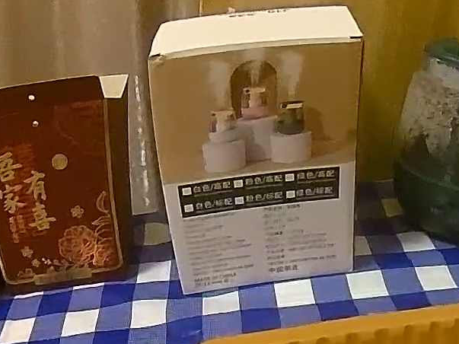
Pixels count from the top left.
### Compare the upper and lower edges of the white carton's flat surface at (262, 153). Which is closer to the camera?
upper

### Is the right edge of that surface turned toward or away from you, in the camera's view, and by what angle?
3 degrees away

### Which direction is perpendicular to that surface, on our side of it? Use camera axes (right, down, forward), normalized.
(0.00, 0.42, -0.91)

